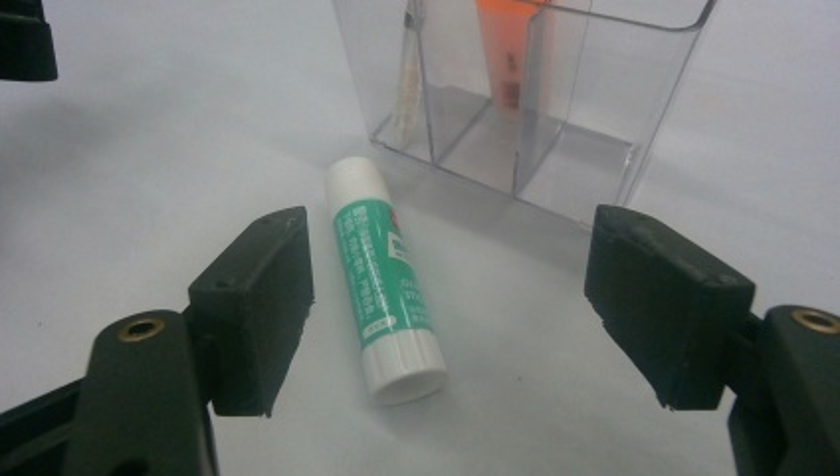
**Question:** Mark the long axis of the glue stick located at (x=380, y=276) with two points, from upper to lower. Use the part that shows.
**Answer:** (x=349, y=157) and (x=412, y=400)

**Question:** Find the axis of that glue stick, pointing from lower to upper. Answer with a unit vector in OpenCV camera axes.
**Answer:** x=-0.27, y=-0.77, z=0.57

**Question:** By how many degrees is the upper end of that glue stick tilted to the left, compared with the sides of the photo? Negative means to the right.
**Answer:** 15

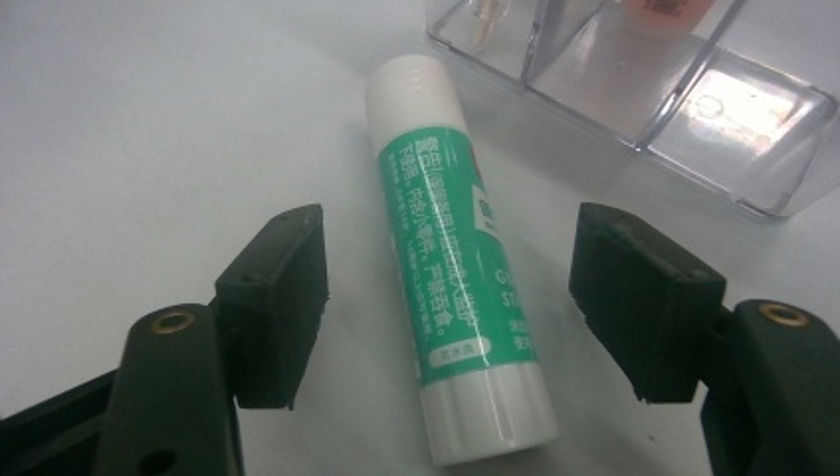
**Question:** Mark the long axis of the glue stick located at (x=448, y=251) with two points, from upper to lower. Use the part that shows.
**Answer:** (x=399, y=57) and (x=500, y=455)

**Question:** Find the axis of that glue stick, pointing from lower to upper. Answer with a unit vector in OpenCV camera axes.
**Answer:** x=-0.20, y=-0.88, z=0.42

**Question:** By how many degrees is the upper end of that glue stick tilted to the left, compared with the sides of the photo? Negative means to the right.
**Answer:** 14

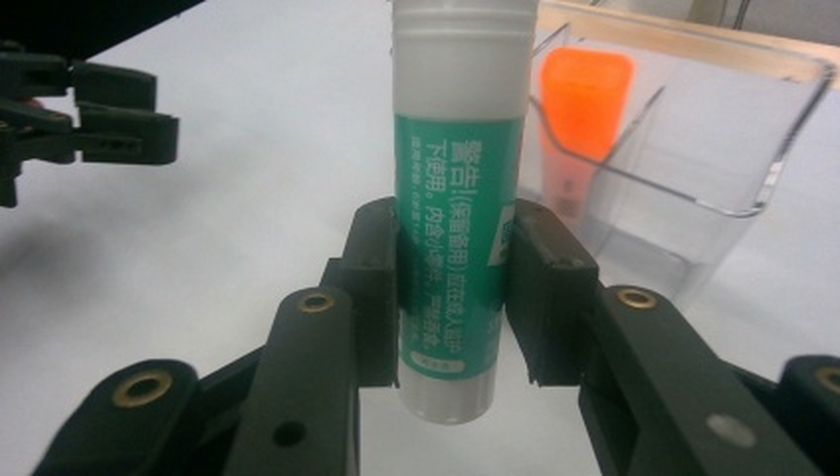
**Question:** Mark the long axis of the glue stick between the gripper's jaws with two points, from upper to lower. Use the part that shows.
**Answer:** (x=461, y=0) and (x=450, y=422)

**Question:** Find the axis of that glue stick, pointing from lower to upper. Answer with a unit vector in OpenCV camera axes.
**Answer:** x=0.00, y=-0.94, z=-0.33

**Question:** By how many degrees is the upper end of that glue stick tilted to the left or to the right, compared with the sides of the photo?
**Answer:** 2° right

